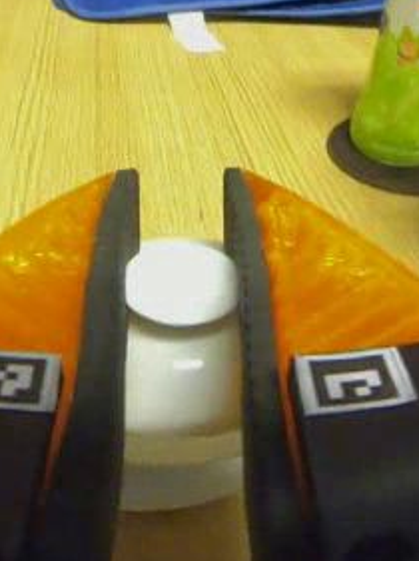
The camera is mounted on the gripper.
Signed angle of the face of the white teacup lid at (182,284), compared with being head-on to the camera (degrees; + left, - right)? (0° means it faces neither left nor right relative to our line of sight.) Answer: -3
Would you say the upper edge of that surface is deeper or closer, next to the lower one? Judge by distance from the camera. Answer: Deeper
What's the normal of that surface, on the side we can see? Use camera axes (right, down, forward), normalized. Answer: [0.06, -0.61, -0.79]
